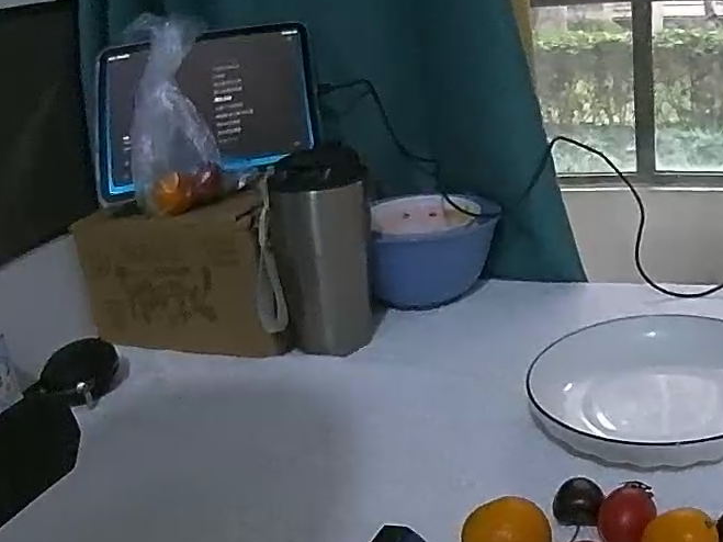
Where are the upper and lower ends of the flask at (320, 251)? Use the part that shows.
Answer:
(312, 143) and (335, 358)
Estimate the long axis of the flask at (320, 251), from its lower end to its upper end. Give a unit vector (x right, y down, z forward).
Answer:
x=-0.10, y=-0.93, z=-0.37
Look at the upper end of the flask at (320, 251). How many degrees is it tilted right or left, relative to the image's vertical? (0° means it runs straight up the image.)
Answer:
left by 6°
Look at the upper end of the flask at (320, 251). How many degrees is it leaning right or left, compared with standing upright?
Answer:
right by 4°
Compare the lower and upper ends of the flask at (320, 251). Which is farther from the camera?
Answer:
lower
